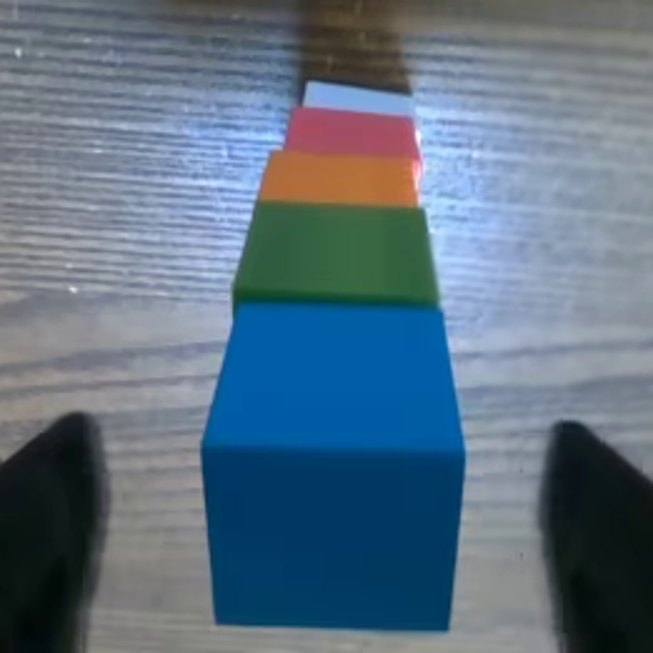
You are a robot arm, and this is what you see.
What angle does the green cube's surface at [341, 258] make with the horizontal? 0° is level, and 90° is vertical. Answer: 88°
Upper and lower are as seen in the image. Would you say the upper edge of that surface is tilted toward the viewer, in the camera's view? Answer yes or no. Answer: No
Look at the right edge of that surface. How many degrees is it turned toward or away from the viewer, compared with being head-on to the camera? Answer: 4° away
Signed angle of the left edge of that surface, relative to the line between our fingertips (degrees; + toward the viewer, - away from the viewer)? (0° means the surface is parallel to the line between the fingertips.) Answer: 0
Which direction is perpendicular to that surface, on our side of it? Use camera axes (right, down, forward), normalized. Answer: x=0.03, y=-0.83, z=-0.56
